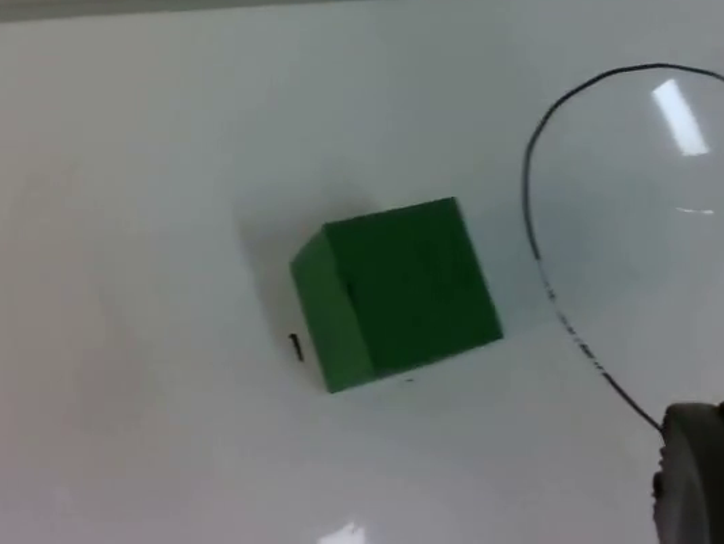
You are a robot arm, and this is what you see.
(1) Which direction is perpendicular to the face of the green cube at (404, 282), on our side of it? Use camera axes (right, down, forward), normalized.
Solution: (0.32, -0.27, -0.91)
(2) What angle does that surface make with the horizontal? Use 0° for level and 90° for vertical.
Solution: 1 deg
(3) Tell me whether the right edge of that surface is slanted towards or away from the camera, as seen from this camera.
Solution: Away from the camera
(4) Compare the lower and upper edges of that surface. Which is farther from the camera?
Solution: The upper edge
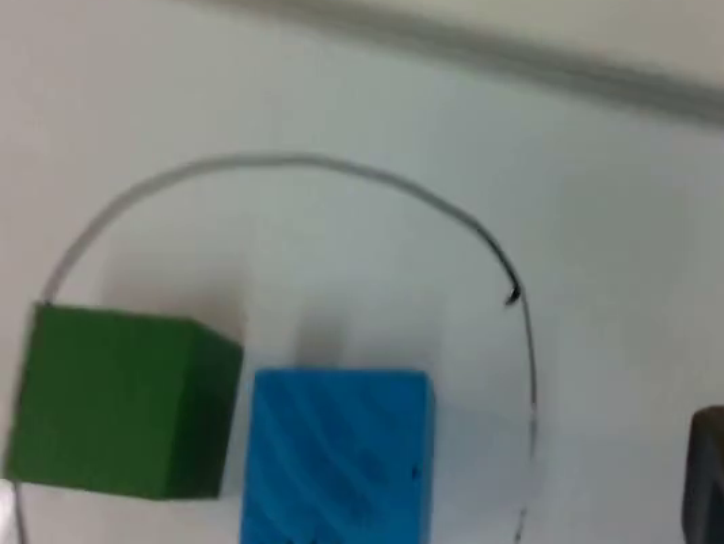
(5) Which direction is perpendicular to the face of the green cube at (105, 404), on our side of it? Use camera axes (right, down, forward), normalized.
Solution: (-0.14, -0.20, -0.97)
